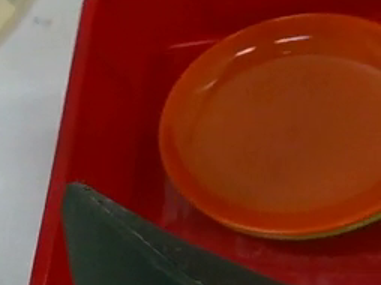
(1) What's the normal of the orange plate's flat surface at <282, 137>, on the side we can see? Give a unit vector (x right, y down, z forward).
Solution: (-0.28, -0.40, -0.87)
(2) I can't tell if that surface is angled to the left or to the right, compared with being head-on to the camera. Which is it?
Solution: left
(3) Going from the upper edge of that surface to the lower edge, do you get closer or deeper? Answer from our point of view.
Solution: closer
